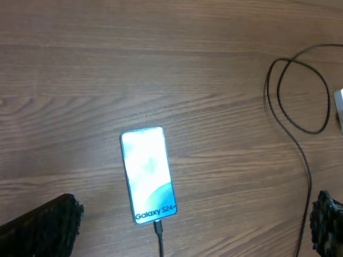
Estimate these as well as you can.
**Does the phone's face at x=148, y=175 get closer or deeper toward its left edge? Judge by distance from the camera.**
Closer

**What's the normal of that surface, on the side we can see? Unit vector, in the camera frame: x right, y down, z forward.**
x=0.26, y=-0.15, z=-0.95

